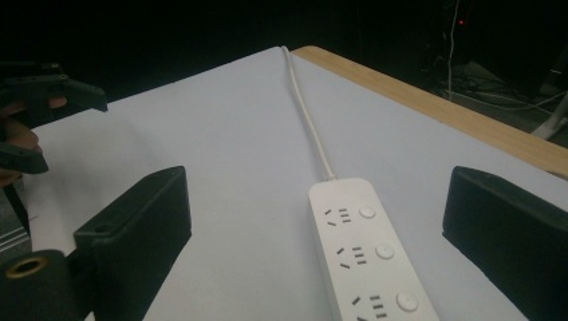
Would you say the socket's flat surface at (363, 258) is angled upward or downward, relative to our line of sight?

up

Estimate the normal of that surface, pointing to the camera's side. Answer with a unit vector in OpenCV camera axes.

x=-0.05, y=-0.73, z=-0.68

